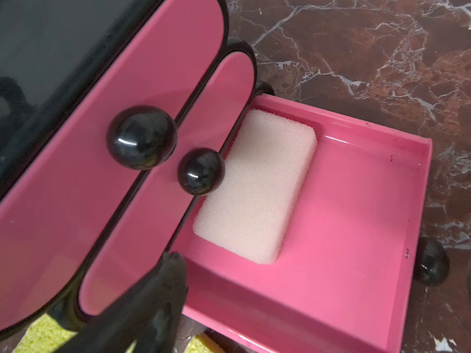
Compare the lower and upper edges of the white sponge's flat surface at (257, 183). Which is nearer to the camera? the lower edge
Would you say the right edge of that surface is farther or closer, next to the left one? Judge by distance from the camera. closer
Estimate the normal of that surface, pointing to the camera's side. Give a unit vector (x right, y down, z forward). [-0.31, -0.23, -0.92]
